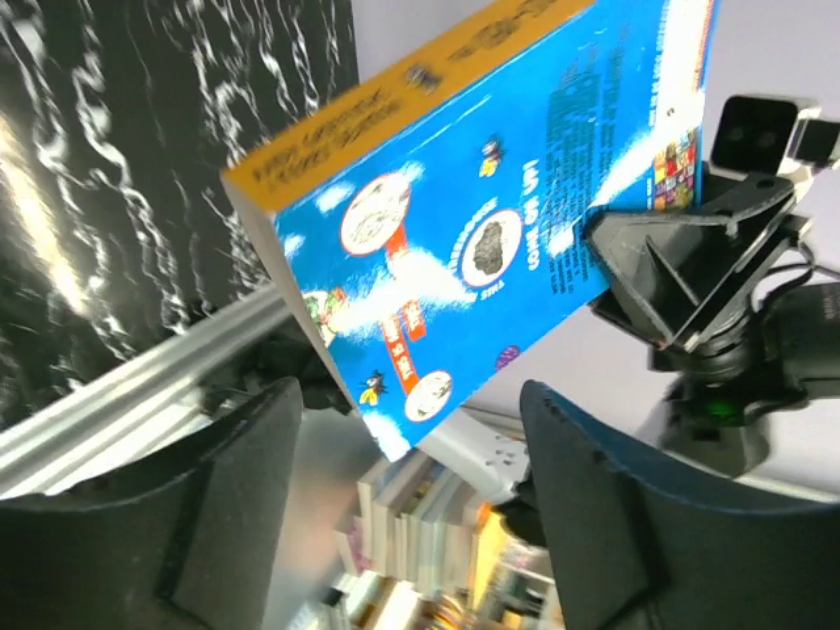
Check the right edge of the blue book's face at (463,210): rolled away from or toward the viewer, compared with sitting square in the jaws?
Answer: away
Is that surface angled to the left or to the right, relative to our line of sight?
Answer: right
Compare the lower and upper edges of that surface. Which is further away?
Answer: lower
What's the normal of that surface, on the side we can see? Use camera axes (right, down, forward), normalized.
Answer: (0.57, 0.51, -0.65)
